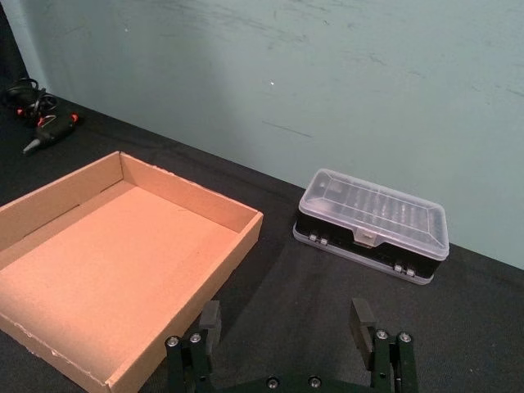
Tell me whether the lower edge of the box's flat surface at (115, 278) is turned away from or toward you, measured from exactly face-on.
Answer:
toward me
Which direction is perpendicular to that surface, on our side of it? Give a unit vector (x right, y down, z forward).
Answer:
x=0.14, y=-0.80, z=-0.59
